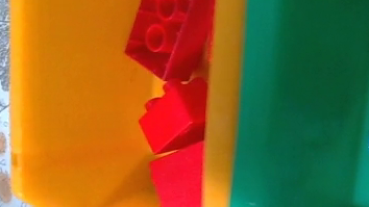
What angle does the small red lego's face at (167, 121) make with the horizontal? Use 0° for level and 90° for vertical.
3°
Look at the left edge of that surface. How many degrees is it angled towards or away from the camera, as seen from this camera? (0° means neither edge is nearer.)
47° away from the camera
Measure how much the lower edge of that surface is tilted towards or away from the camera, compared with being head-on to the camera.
3° away from the camera
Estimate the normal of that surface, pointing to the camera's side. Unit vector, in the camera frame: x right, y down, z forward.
[-0.70, 0.00, -0.72]
